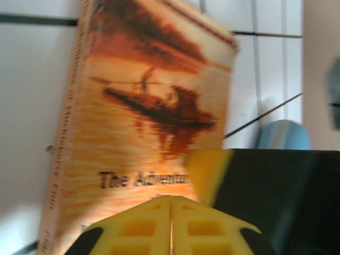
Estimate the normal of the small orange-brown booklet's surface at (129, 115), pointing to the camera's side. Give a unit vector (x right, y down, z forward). [0.64, 0.07, -0.77]
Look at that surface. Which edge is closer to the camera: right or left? Left
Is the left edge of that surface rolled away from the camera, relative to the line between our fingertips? Nope
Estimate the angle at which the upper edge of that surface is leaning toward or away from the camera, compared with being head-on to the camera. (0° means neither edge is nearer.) Toward by 2 deg
